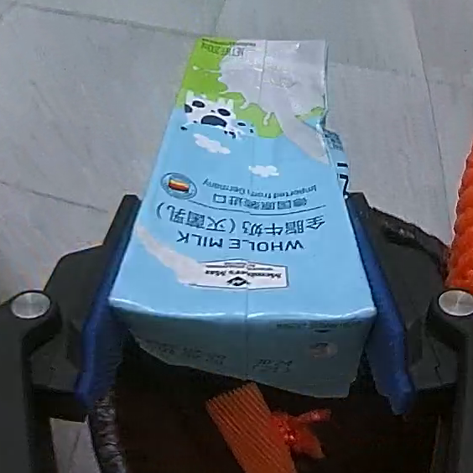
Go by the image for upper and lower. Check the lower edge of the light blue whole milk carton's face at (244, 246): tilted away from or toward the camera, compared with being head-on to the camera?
Toward the camera.
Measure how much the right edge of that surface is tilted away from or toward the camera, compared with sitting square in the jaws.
1° away from the camera.
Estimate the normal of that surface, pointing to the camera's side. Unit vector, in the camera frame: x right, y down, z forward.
(0.02, -0.74, -0.67)
